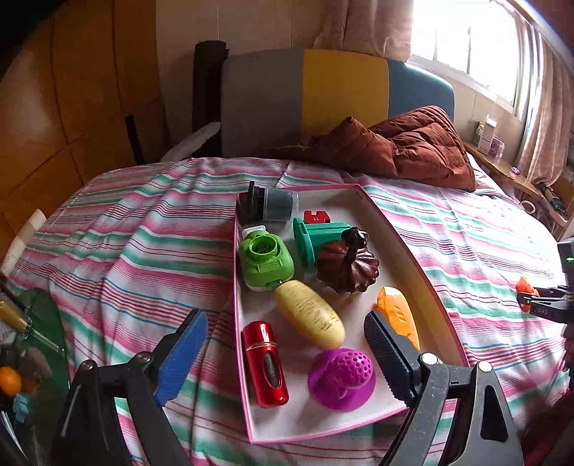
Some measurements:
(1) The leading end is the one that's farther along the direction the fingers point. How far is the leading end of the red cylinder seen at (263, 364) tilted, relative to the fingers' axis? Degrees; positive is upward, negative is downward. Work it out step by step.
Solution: Ends: upper (253, 321); lower (274, 406)
Axis, lower to upper (right, down, forward): [-0.27, -0.65, 0.71]
Fingers: [-0.02, -0.19, 0.98]
Result: 31
